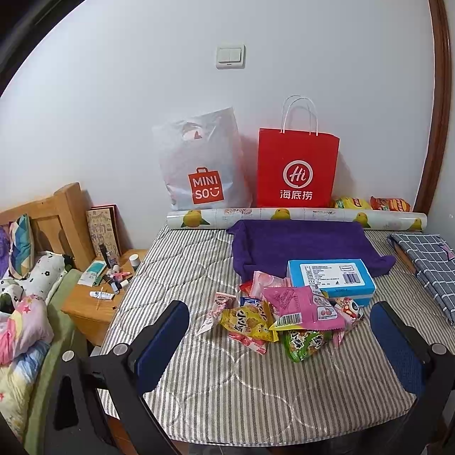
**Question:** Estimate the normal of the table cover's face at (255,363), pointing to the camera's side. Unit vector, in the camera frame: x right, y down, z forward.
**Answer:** [-0.05, -0.87, -0.49]

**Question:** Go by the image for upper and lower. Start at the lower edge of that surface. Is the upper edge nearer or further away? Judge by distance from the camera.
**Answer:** Further away

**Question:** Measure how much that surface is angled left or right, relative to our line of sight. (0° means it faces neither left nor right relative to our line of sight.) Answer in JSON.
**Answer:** {"direction": "left", "degrees": 1}

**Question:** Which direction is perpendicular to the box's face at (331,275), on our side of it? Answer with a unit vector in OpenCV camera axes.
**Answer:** [-0.07, -0.85, -0.52]

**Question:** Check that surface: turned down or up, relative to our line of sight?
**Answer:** Up

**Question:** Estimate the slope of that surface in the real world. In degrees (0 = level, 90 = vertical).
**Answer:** 2°

